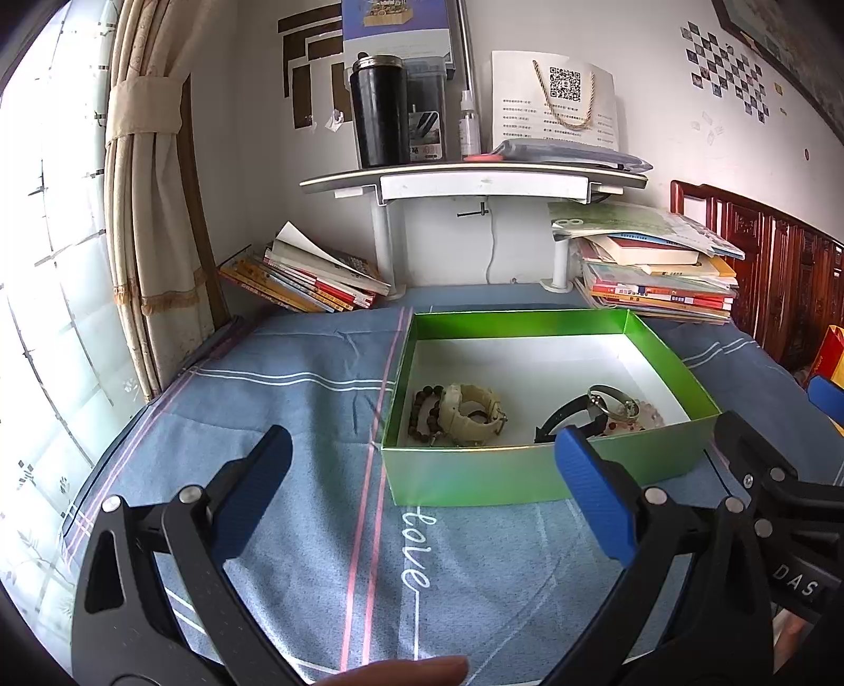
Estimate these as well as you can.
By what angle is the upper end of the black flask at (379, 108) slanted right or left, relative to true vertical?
2° right

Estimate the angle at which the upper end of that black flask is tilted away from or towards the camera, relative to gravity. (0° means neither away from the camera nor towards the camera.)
2° towards

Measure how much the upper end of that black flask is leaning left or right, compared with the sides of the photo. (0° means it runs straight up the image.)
2° left

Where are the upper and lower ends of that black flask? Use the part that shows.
(377, 51) and (382, 167)

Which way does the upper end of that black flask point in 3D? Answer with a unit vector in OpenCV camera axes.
x=-0.03, y=-0.84, z=-0.53

